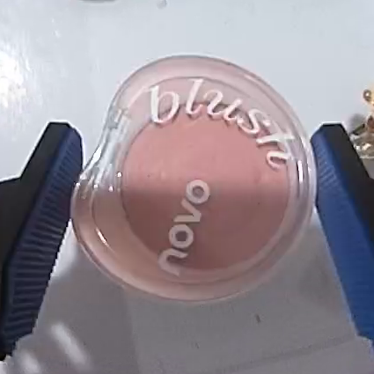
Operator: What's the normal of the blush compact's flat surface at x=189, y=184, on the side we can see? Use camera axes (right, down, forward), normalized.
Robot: (0.16, 0.01, -0.99)
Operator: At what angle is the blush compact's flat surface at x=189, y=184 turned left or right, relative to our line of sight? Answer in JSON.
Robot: {"direction": "right", "degrees": 9}
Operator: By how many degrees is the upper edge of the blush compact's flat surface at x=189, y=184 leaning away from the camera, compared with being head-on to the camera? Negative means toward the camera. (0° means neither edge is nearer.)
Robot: 0
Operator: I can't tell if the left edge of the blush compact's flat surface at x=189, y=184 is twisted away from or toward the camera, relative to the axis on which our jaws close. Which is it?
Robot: Toward
